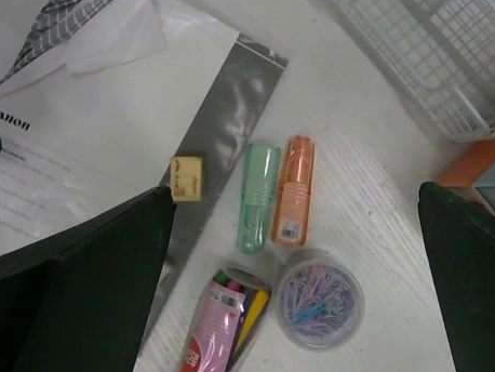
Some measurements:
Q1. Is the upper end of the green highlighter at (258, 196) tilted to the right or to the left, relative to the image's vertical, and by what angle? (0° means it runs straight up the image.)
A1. 7 deg right

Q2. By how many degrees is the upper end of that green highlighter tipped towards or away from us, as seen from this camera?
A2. 4 deg towards

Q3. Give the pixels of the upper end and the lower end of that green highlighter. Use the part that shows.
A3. (265, 142) and (251, 253)

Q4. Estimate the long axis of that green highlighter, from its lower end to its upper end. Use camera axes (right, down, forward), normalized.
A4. (0.12, -0.99, -0.05)

